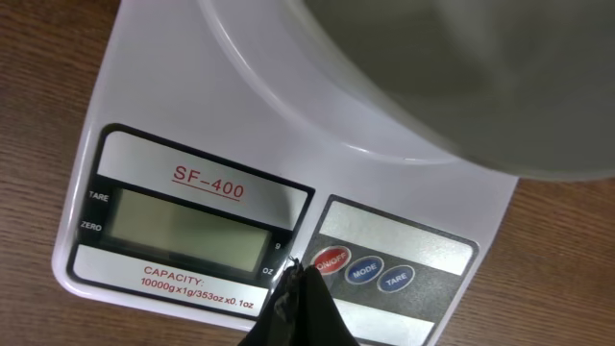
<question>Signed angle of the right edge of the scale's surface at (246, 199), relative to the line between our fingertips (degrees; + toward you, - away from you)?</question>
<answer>-10</answer>
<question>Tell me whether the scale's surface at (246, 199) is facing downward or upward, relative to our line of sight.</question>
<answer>down</answer>
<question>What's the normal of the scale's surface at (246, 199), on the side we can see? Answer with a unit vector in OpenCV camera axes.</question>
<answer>(0.17, 0.24, -0.96)</answer>
